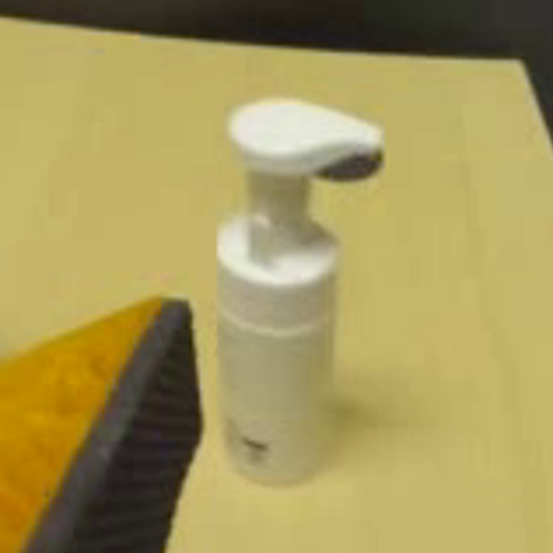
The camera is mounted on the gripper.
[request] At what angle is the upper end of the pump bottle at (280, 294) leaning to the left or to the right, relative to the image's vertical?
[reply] 2 degrees to the right
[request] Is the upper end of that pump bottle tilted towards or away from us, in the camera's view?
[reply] towards us
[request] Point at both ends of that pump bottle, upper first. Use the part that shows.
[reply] (289, 103) and (276, 482)
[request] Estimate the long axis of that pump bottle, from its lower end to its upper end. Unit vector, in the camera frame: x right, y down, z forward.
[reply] [0.03, -0.80, -0.60]
